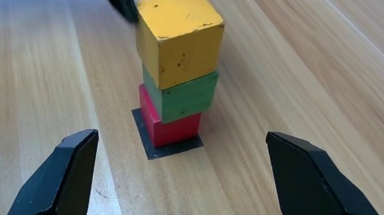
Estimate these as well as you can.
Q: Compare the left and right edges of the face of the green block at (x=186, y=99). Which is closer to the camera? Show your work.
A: Normal (right, down, forward): (0.41, 0.75, -0.52)
Result: the left edge
